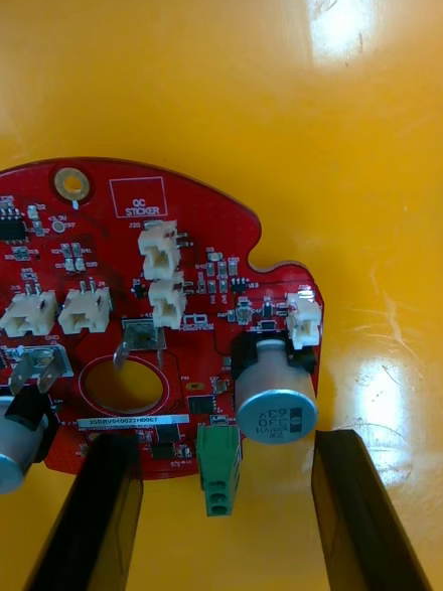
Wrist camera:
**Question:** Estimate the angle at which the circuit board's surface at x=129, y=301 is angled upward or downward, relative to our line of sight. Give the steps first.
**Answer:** Normal (right, down, forward): x=0.00, y=0.57, z=-0.82
Result: 36 degrees downward

